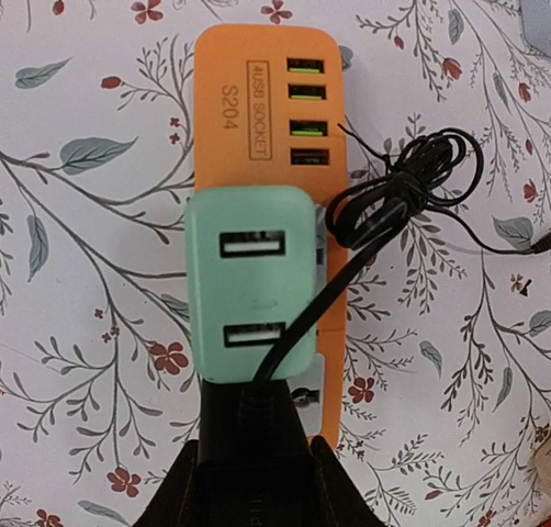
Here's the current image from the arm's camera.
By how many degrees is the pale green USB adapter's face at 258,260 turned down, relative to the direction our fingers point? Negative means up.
-19
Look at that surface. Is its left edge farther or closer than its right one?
Closer
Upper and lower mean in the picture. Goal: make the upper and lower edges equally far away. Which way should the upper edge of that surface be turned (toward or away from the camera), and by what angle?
Turn it away from the camera by 5 degrees
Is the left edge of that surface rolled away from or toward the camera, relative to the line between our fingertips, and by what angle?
Toward the camera by 8 degrees
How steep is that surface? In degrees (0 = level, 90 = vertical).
2 degrees
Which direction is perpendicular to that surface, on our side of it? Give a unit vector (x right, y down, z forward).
x=0.21, y=0.10, z=-0.97
